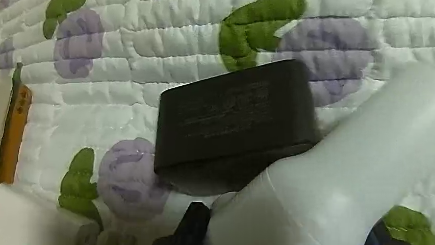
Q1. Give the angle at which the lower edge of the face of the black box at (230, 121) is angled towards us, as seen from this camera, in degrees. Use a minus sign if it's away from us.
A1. 22

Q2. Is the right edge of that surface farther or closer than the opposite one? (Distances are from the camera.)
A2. closer

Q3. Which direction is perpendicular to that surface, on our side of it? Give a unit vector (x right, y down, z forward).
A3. [-0.37, -0.35, -0.86]

